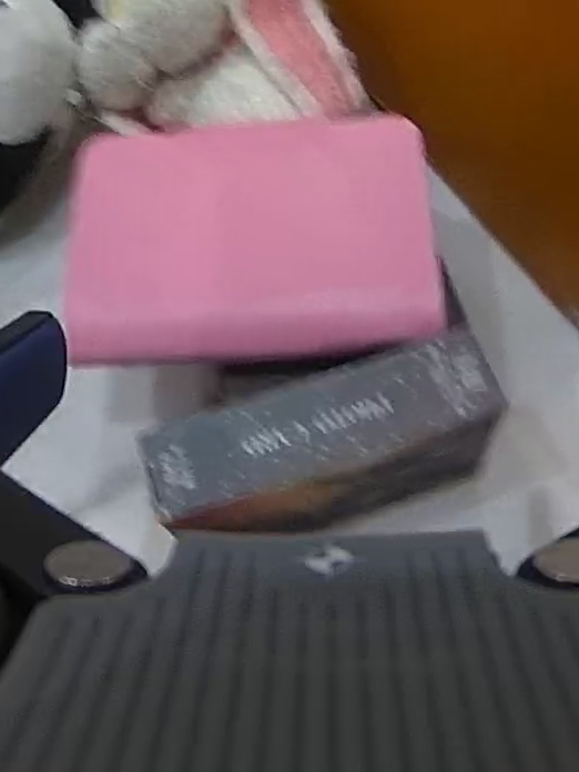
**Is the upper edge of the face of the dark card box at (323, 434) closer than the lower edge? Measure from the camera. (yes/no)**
No

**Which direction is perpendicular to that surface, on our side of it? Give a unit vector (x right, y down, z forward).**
[-0.03, -0.29, -0.96]

